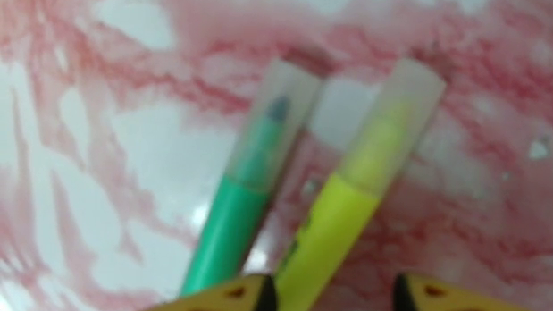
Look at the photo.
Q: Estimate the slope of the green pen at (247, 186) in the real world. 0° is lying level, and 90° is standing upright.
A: 4 degrees.
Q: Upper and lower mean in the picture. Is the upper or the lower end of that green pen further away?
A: Lower.
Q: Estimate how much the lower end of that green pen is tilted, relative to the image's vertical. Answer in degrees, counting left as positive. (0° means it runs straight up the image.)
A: 22
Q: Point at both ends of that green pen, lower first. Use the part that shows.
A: (202, 304) and (299, 66)
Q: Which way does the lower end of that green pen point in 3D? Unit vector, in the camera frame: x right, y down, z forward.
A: [-0.39, 0.91, 0.13]
